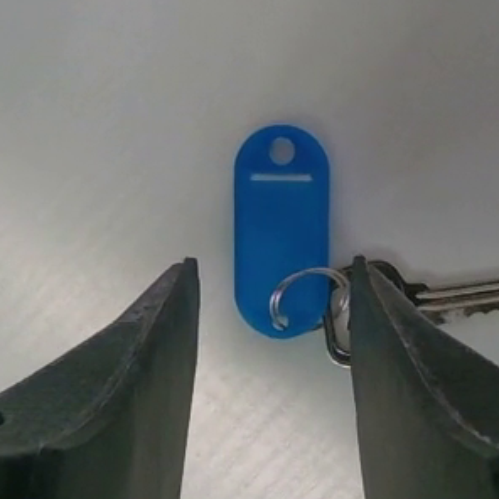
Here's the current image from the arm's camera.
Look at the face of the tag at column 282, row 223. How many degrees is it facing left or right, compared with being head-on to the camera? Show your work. Normal (right, down, forward): (-0.15, 0.14, -0.98)
Result: 6 degrees left
